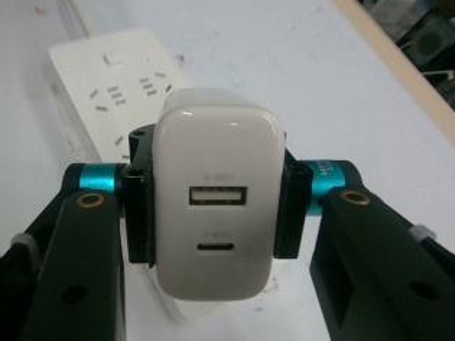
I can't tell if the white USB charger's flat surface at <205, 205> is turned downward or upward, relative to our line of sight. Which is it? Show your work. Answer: Normal (right, down, forward): (0.14, 0.30, -0.94)
Result: Down
